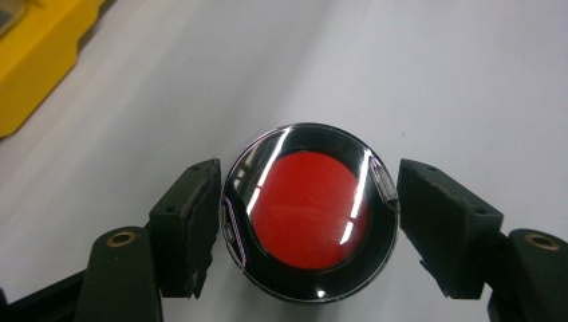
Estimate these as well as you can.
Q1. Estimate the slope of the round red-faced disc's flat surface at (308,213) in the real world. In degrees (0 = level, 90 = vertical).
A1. 6°

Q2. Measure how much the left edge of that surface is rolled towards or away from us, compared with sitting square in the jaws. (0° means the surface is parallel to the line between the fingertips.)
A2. 1° towards us

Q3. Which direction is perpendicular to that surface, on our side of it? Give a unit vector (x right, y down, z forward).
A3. x=0.01, y=-0.29, z=-0.96

